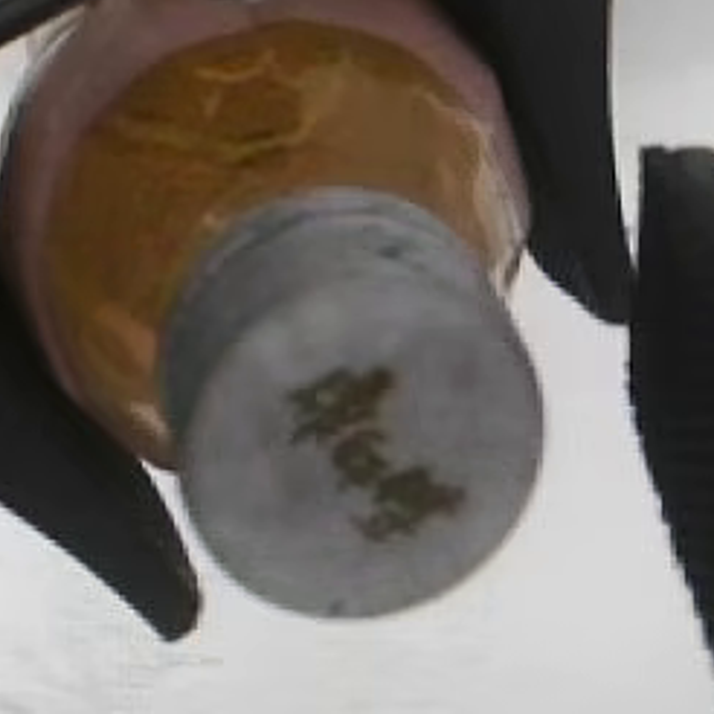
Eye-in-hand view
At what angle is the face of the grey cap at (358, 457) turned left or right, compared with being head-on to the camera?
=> Right by 11°.
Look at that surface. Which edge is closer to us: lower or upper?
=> Upper.
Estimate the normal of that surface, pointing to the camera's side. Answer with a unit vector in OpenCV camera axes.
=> (0.18, 0.36, -0.92)
